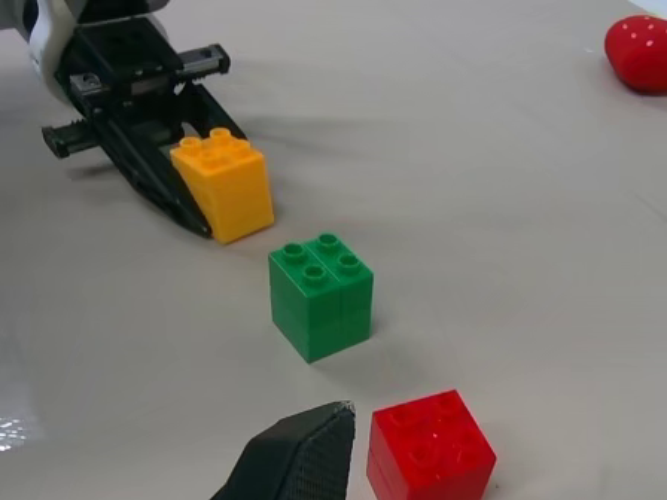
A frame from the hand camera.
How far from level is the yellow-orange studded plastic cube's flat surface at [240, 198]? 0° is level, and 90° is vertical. 89°
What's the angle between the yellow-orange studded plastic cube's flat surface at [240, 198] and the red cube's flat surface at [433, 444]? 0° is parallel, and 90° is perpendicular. 90°
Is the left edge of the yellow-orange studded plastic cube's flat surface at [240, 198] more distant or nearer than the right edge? Nearer
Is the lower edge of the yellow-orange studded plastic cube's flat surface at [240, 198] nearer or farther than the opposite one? Farther
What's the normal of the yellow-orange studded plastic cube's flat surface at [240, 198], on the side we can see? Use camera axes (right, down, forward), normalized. x=0.59, y=0.49, z=-0.65
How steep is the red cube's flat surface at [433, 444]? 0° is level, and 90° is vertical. 4°
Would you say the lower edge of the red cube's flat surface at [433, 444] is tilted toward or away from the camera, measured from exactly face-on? Toward the camera
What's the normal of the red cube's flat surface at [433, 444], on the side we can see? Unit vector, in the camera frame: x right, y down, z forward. x=-0.02, y=-0.79, z=-0.61
